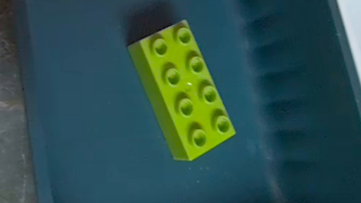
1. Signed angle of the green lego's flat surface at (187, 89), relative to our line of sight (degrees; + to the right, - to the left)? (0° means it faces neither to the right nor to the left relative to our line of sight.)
27
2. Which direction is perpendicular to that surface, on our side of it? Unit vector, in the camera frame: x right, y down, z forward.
(0.45, -0.08, -0.89)
